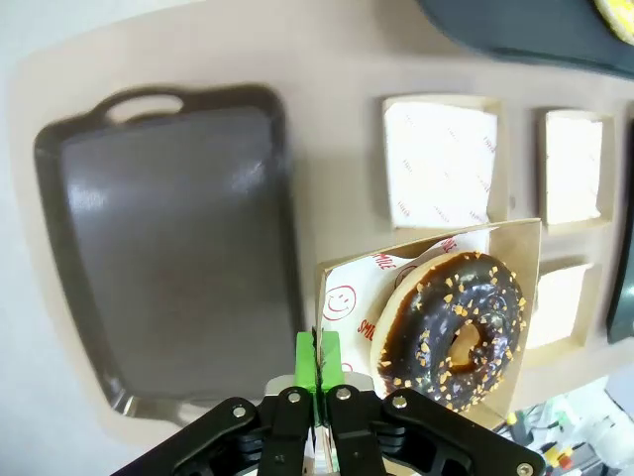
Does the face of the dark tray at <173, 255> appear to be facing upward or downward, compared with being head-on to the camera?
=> down
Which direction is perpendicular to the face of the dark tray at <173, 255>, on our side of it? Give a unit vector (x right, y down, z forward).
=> [0.06, 0.28, -0.96]
